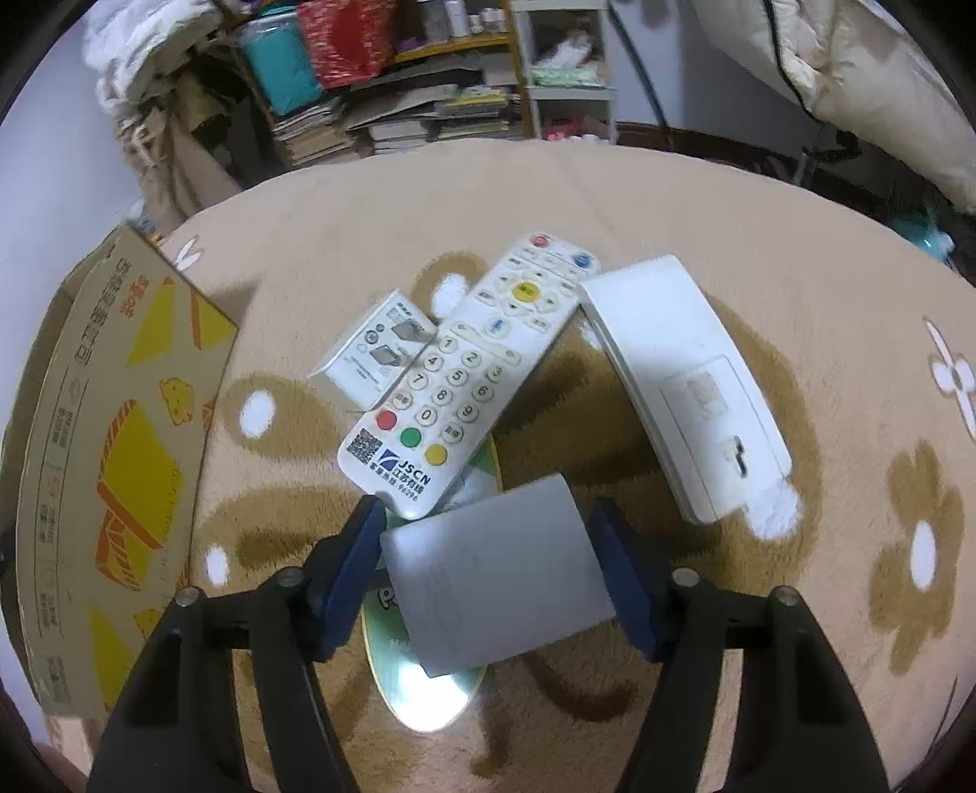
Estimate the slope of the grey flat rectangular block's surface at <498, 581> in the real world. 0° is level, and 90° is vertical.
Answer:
6 deg
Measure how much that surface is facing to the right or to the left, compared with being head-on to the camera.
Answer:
3 deg left
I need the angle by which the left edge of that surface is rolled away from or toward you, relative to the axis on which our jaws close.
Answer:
5 deg away
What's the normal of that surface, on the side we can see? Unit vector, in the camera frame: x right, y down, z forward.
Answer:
[-0.08, -0.40, -0.91]
